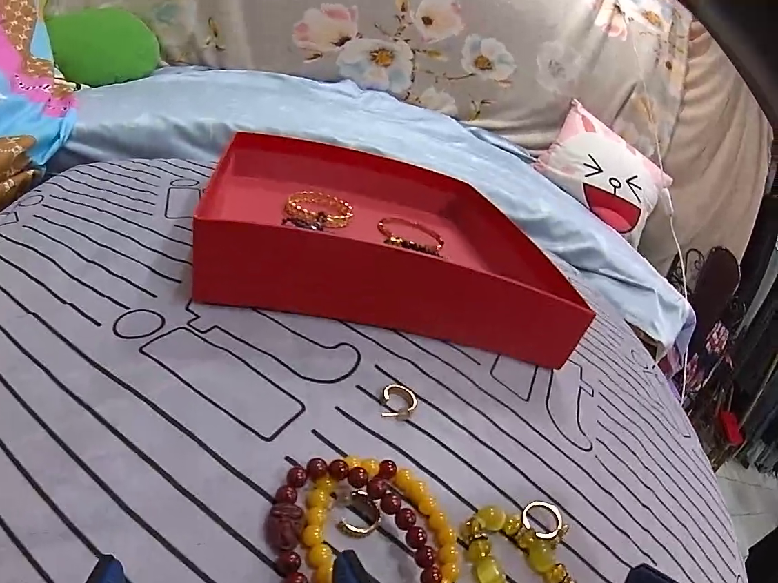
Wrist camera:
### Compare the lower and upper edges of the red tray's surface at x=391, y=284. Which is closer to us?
The upper edge.

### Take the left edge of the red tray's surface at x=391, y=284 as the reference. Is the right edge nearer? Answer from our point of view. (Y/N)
N

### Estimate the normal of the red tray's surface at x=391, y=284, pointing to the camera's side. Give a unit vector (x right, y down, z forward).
(0.17, 0.56, -0.81)

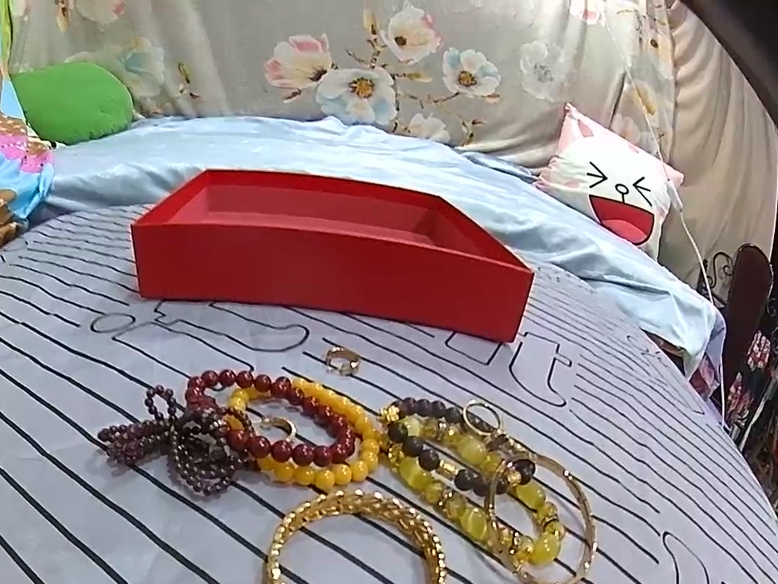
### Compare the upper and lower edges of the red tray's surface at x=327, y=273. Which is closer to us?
The upper edge.

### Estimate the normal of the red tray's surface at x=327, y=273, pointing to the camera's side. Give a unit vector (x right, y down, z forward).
(0.17, 0.40, -0.90)

